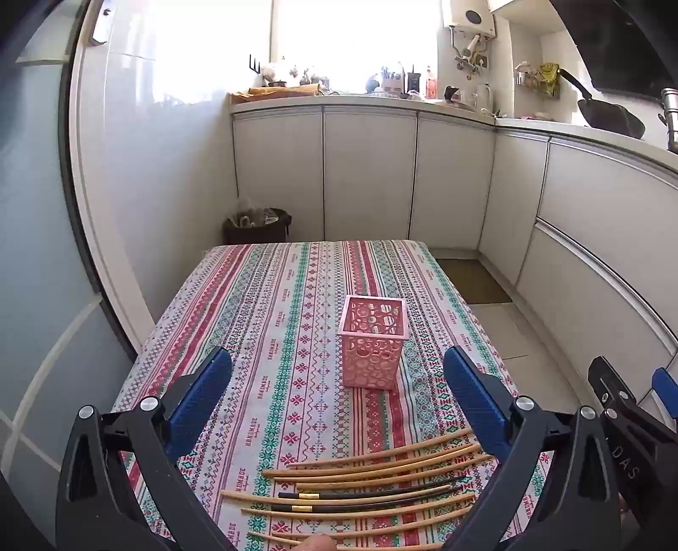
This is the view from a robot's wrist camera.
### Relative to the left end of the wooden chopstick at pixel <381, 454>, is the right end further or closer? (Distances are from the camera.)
further

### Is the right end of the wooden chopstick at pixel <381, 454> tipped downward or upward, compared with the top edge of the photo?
upward

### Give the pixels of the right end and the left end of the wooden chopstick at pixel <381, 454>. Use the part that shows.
<471, 428> and <287, 465>

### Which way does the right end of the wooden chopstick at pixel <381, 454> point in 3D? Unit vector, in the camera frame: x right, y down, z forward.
[0.99, -0.08, 0.12]

